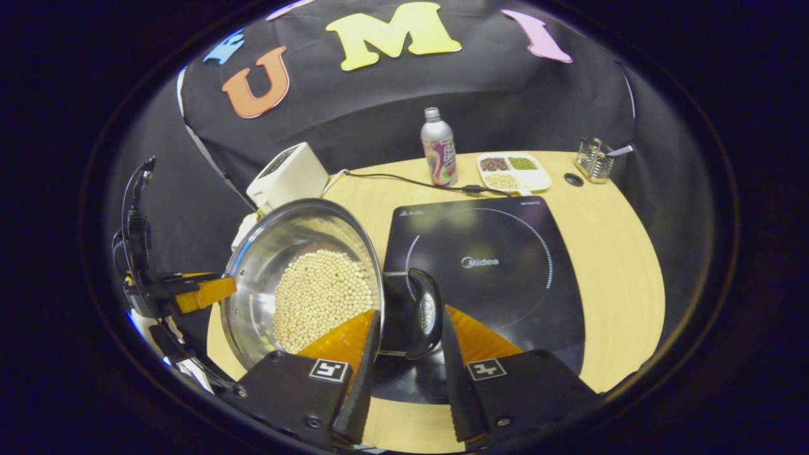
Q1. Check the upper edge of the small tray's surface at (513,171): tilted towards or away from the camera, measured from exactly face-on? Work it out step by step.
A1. Normal (right, down, forward): x=-0.30, y=-0.60, z=-0.74
Result: away

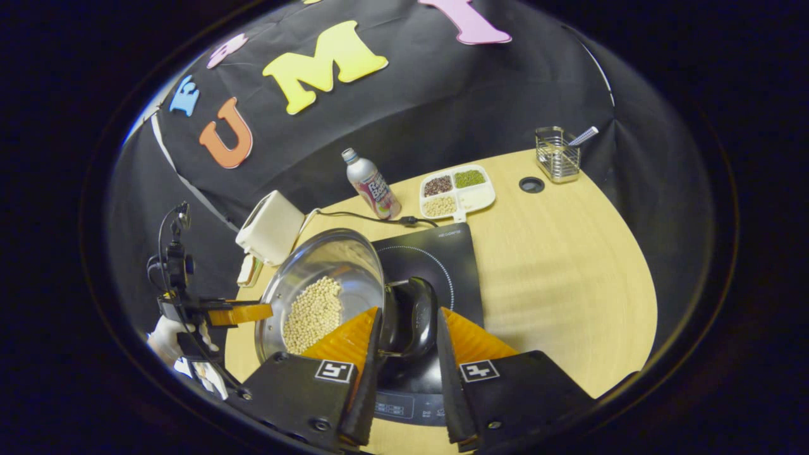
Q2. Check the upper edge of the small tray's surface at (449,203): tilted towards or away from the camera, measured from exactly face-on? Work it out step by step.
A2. Normal (right, down, forward): x=-0.47, y=-0.60, z=-0.65
Result: away

